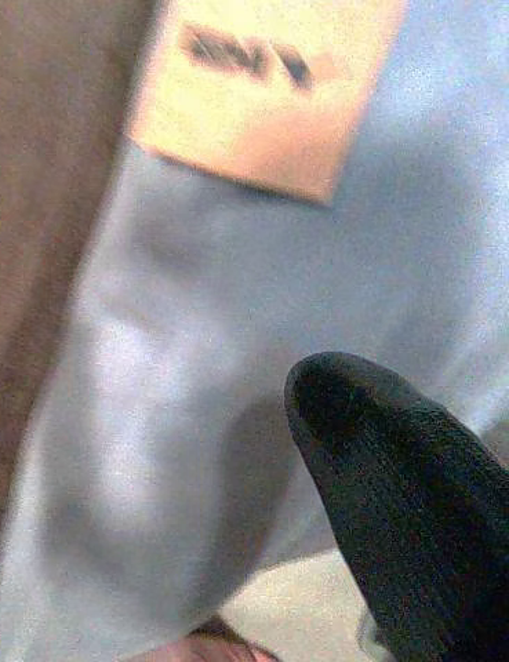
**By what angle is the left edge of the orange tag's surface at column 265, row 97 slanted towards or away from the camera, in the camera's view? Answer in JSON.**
{"direction": "towards", "degrees": 2}

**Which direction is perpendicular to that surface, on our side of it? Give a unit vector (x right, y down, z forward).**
x=0.04, y=0.05, z=-1.00

